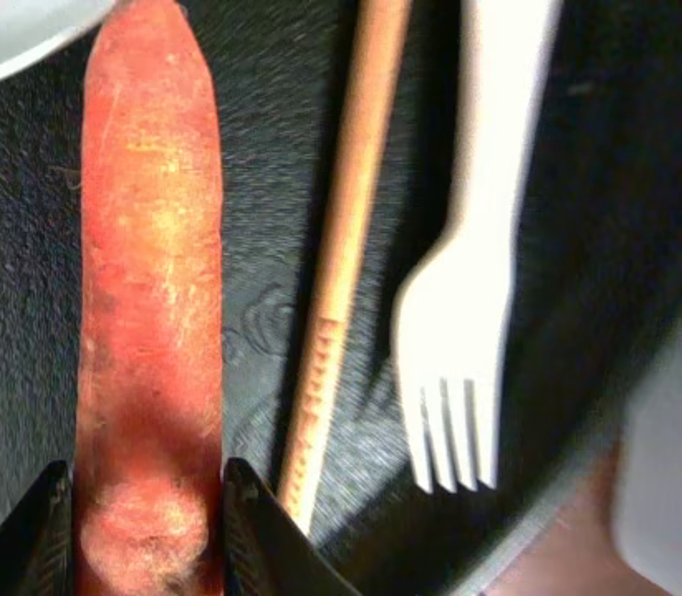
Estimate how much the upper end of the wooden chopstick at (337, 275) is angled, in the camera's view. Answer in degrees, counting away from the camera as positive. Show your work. Ends: upper (387, 0); lower (290, 527)
Axis, lower to upper (right, down, forward): x=0.17, y=-0.97, z=-0.18
Result: -10
